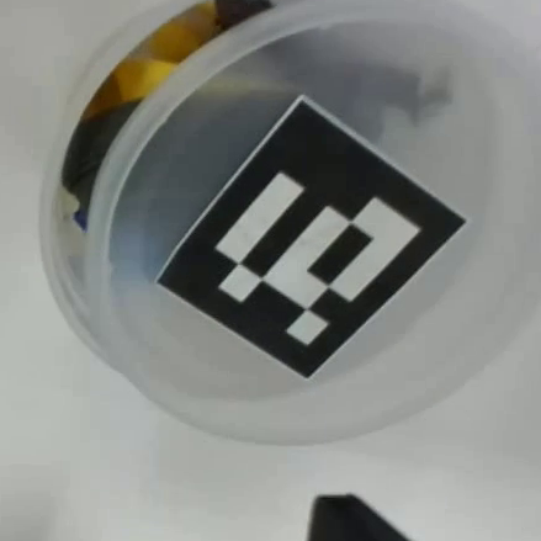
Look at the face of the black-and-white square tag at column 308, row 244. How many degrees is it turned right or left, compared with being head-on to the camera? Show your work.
Normal (right, down, forward): x=0.30, y=0.36, z=-0.89
Result: 20 degrees right

